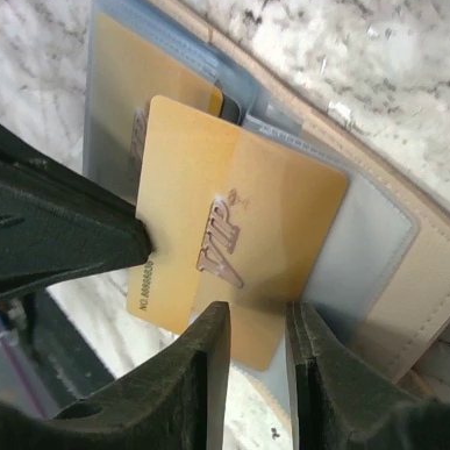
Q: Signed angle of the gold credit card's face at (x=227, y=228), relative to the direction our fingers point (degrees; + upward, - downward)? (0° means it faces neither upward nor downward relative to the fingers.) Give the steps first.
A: Normal (right, down, forward): [-0.42, 0.46, -0.78]
Fingers: [0.06, -0.74, 0.67]
Result: 18
